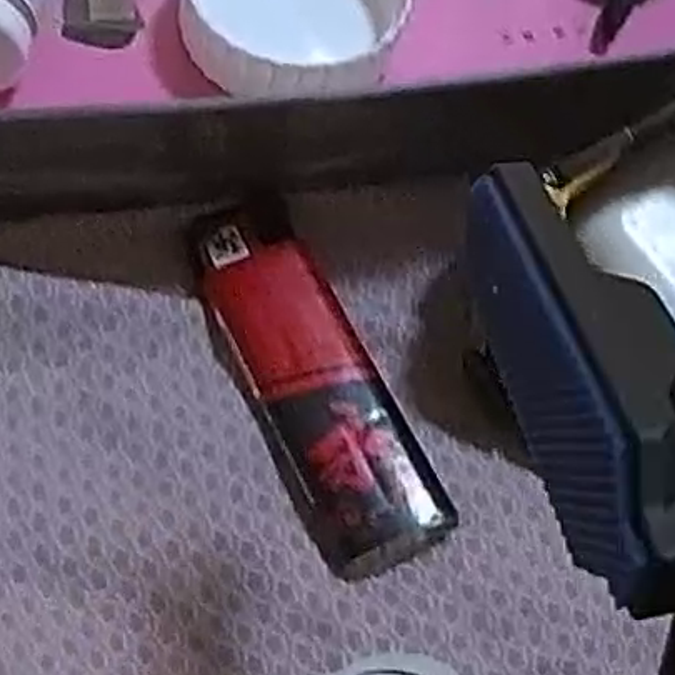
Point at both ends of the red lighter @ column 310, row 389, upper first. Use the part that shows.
column 223, row 209 and column 400, row 565
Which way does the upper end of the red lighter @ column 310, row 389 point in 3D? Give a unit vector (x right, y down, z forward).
x=-0.43, y=-0.84, z=0.33
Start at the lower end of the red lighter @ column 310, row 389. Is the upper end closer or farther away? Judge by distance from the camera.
Farther away.
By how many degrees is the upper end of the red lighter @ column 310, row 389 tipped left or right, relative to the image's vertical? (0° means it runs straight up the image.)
26 deg left.
